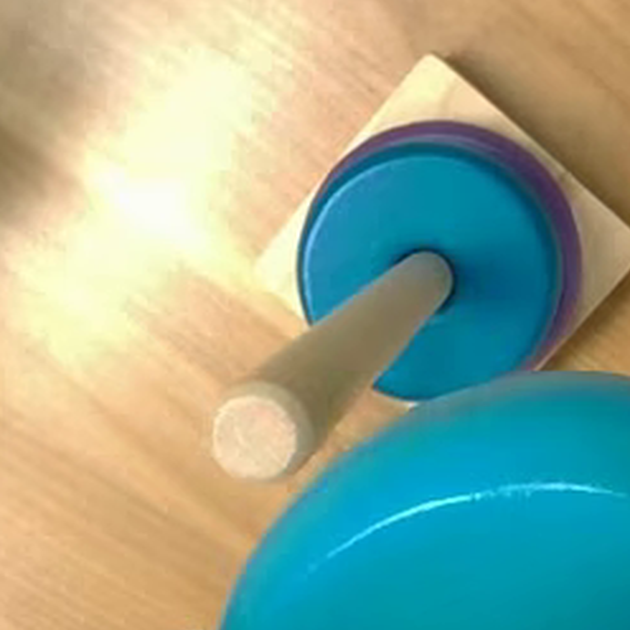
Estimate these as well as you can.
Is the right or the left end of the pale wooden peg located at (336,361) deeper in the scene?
the right end
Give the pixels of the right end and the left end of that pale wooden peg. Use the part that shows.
(442,259) and (225,469)
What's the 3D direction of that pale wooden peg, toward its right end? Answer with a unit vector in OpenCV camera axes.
[0.27, -0.20, 0.94]
